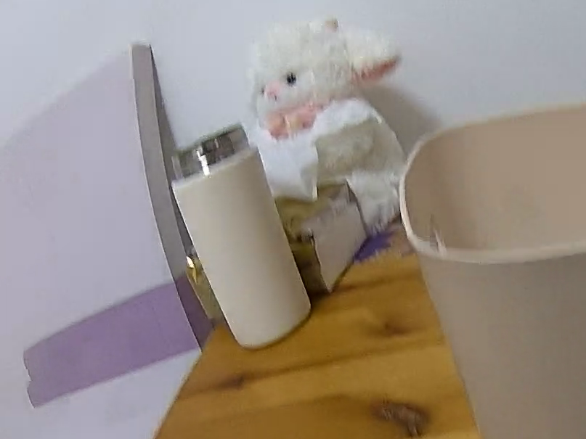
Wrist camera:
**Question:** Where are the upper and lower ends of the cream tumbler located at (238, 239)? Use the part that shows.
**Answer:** (207, 137) and (276, 340)

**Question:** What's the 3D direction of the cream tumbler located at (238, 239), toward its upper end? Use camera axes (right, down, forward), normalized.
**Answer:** x=-0.31, y=-0.91, z=-0.28

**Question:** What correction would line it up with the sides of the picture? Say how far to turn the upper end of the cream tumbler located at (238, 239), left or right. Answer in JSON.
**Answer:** {"turn": "right", "degrees": 19}

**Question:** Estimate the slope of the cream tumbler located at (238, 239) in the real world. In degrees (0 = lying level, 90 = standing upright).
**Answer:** 88 degrees

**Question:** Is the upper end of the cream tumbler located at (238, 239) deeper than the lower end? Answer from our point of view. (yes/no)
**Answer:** no

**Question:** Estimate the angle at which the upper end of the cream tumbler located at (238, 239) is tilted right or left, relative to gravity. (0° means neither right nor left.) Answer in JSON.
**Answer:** {"direction": "right", "degrees": 2}

